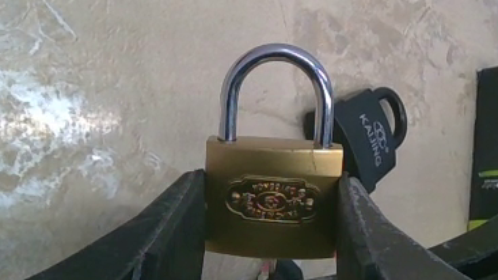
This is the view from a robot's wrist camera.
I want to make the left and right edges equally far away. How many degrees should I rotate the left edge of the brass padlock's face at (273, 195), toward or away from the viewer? Turn it toward the viewer by 8°
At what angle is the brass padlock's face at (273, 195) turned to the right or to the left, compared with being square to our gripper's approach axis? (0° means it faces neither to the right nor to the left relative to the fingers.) Left by 7°
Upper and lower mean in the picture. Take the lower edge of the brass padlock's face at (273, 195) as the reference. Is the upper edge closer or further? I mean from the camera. Closer
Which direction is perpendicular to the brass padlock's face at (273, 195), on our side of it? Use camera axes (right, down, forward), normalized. (-0.18, 0.20, -0.96)
